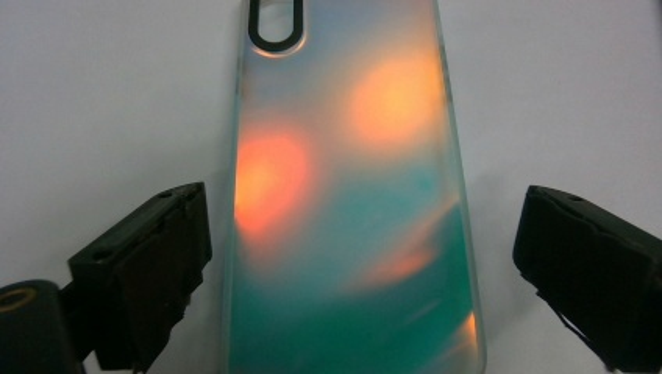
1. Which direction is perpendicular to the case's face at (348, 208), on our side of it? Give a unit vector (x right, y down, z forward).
[0.02, -0.26, -0.97]
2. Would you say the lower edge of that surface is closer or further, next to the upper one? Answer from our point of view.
Closer.
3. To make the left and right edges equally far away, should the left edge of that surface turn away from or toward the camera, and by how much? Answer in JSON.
{"turn": "away", "degrees": 4}
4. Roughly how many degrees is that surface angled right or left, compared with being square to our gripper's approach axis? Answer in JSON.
{"direction": "right", "degrees": 1}
